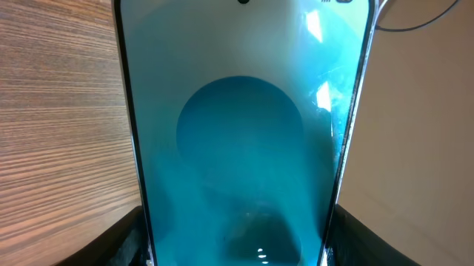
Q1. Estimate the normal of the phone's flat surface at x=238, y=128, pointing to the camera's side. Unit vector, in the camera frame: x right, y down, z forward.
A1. [0.06, 0.32, -0.95]

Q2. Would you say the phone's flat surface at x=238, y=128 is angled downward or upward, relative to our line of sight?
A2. Down

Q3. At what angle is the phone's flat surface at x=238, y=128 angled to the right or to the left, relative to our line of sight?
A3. 4 deg right

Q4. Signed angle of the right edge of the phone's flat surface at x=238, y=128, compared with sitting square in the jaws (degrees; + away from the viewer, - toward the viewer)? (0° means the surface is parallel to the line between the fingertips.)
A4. 4

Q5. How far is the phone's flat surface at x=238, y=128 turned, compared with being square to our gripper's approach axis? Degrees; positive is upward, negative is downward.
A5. 7

